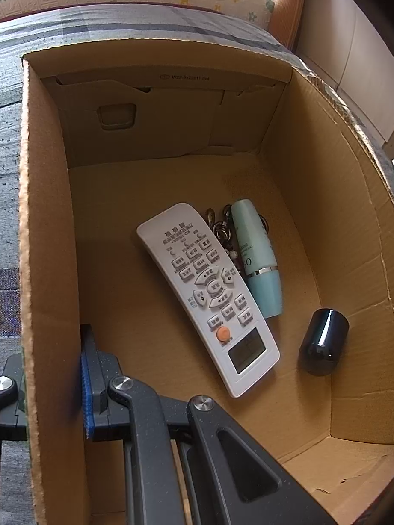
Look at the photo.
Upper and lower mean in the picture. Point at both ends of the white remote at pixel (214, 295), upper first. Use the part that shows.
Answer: (160, 210) and (257, 385)
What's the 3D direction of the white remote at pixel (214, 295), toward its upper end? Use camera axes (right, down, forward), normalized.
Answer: x=-0.54, y=-0.83, z=0.08
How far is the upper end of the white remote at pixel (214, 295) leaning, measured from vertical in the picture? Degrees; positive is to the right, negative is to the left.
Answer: -29
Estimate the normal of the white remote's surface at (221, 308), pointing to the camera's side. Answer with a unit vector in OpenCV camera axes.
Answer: x=0.32, y=-0.29, z=-0.90
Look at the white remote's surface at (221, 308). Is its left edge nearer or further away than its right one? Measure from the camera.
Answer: nearer
